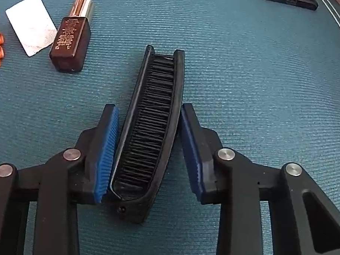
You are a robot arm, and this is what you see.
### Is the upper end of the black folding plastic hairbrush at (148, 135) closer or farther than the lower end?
Farther

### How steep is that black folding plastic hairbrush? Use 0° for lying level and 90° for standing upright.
3°

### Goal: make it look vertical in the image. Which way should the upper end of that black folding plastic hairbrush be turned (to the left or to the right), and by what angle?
Turn it to the left by 15°

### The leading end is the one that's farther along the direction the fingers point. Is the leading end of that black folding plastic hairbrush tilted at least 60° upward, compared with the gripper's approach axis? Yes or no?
No

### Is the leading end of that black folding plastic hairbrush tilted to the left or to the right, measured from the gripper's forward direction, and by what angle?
To the right by 17°

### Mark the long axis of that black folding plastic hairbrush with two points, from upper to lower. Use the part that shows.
(169, 47) and (124, 220)

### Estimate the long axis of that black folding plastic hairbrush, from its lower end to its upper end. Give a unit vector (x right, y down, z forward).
x=0.19, y=-0.91, z=0.36

